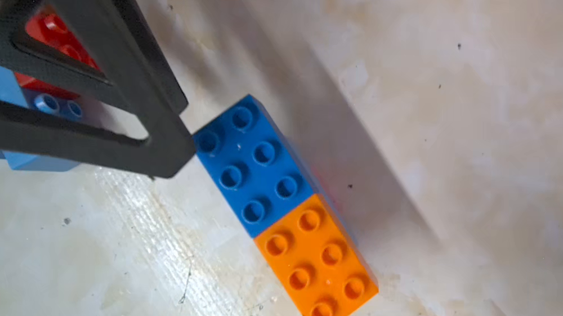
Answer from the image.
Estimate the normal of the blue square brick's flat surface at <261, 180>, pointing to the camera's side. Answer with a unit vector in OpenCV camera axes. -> (-0.18, -0.11, -0.98)
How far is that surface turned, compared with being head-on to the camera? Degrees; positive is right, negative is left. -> -13
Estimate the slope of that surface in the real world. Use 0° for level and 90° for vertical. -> 2 degrees
